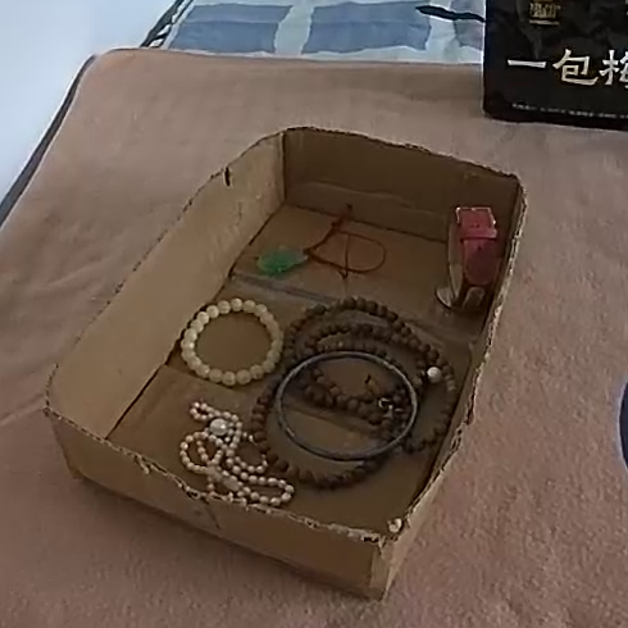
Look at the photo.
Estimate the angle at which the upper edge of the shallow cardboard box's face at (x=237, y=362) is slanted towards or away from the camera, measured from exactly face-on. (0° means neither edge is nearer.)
away from the camera by 42°
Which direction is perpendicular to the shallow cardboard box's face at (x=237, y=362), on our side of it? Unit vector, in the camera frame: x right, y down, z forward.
[-0.02, -0.71, -0.70]
